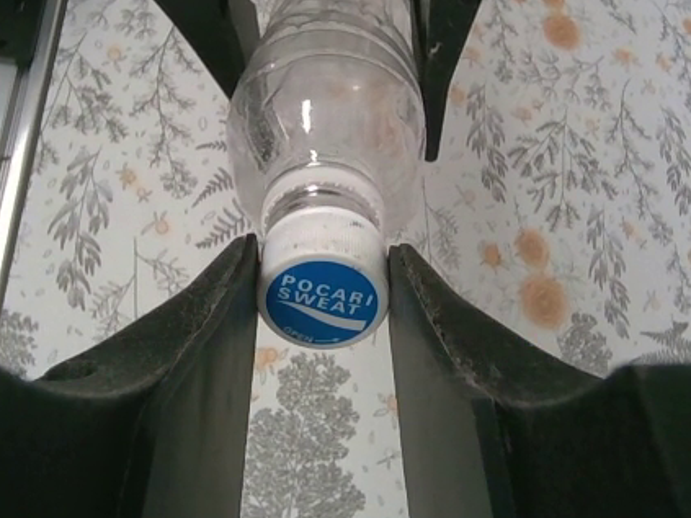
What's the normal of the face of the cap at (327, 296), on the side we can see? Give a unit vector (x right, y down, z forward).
x=0.00, y=0.61, z=-0.80
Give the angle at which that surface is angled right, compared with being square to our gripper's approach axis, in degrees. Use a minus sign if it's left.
-1
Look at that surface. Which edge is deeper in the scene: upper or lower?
lower
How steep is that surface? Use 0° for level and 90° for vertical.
54°
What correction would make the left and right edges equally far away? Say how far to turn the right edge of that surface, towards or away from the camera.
turn it away from the camera by 2°
